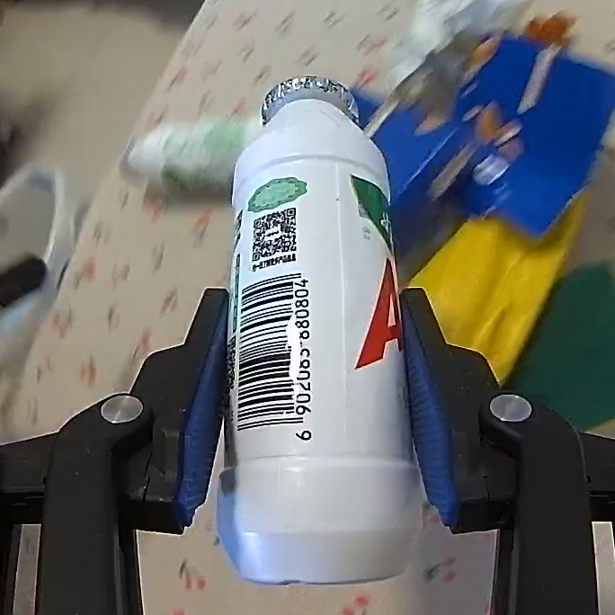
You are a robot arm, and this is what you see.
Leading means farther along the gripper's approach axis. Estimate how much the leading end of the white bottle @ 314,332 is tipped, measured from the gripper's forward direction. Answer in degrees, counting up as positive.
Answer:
36
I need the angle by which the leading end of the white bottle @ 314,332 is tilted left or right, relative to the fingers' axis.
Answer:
4° left.
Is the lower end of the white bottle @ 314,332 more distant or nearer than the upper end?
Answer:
Nearer.
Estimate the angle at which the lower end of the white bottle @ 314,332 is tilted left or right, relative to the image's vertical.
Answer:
3° right.
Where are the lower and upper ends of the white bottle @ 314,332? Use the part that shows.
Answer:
328,583 and 301,77
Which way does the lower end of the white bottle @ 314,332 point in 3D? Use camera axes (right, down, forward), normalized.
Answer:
[0.04, 0.91, -0.41]
